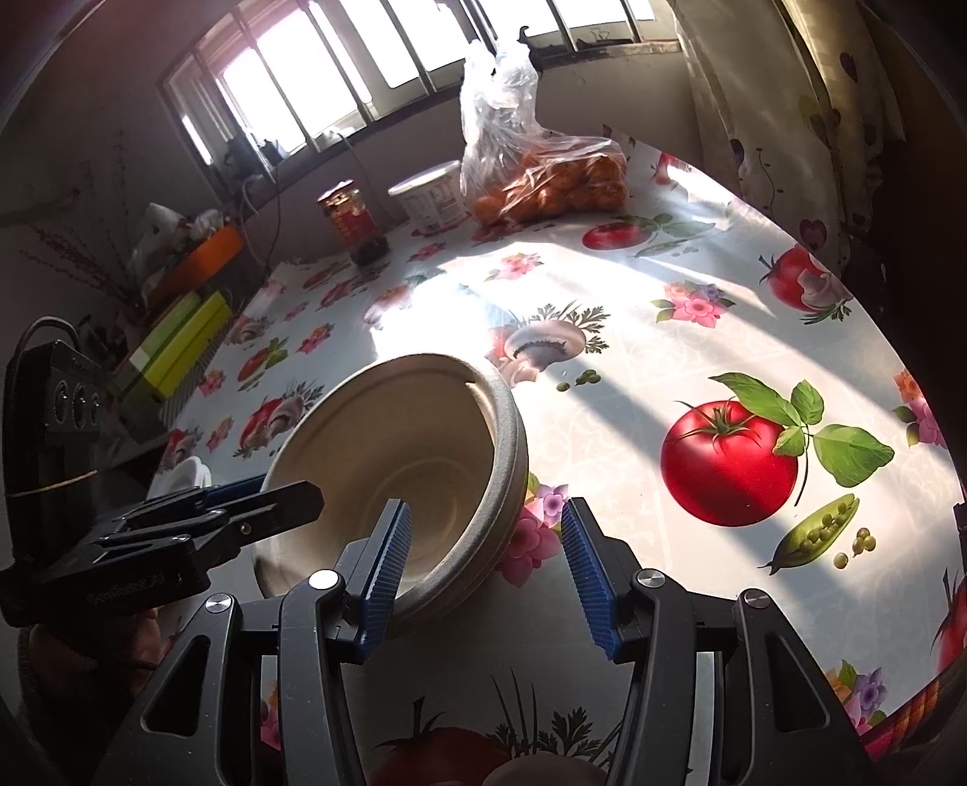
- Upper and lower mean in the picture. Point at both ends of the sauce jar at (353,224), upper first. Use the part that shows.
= (331,187) and (375,260)
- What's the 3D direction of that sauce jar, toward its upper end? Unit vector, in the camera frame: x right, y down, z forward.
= x=-0.36, y=-0.66, z=-0.66
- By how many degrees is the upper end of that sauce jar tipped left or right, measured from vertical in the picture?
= Left by 31°.
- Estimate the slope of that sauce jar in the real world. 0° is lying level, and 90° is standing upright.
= 89°.
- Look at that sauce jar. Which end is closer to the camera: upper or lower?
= Upper.
